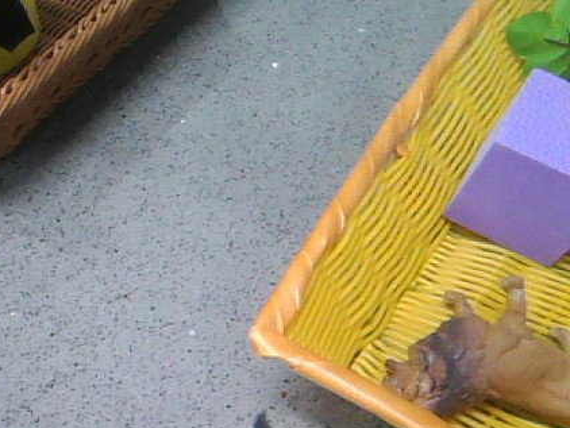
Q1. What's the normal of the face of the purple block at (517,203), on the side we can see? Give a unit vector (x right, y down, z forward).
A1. x=-0.46, y=0.64, z=-0.61

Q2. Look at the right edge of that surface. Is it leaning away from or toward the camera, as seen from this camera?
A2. toward

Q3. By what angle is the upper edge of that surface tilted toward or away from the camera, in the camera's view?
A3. toward by 41 degrees

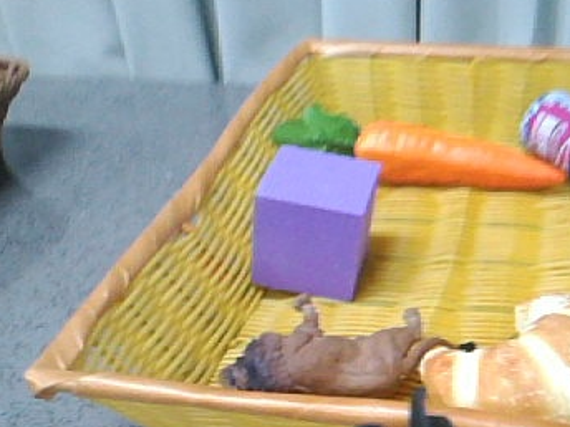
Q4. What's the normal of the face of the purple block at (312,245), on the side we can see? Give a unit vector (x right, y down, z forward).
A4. x=-0.24, y=0.49, z=-0.84

